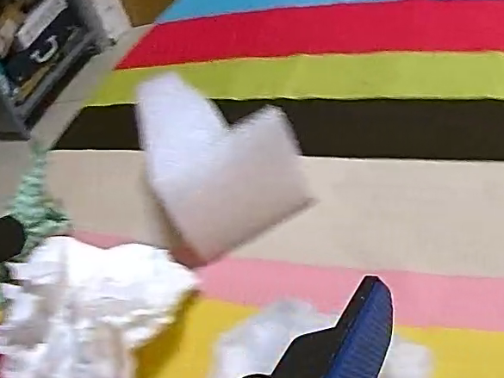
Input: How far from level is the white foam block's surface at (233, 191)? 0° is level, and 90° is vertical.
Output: 89 degrees
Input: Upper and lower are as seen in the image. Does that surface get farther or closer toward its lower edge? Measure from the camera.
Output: Farther
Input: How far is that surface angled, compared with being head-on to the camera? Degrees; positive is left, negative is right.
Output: -18
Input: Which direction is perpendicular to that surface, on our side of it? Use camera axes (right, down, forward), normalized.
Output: (0.28, 0.58, -0.77)
